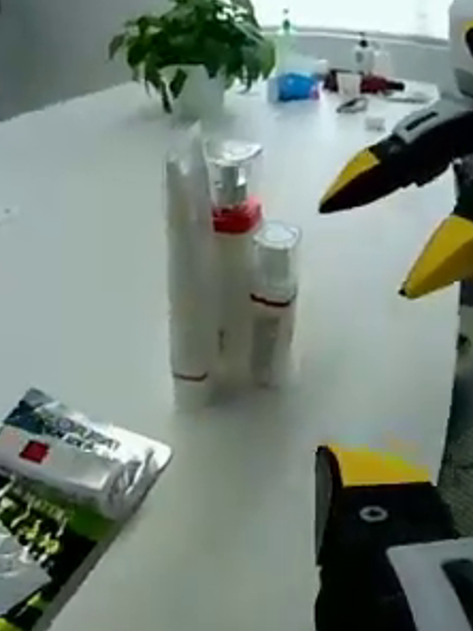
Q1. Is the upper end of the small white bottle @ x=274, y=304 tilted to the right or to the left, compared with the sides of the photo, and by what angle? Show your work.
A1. Ends: upper x=276, y=222; lower x=268, y=386
Result: right by 3°

